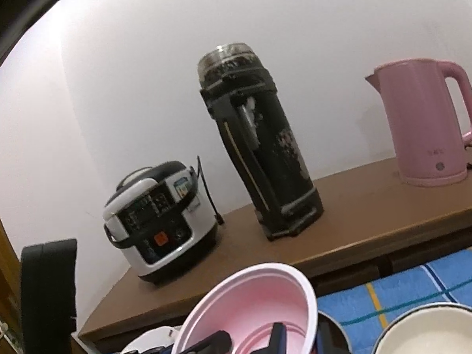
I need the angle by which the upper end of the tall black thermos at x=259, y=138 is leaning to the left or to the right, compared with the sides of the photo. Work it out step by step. Ends: upper x=218, y=46; lower x=300, y=234
Result: Left by 24°.
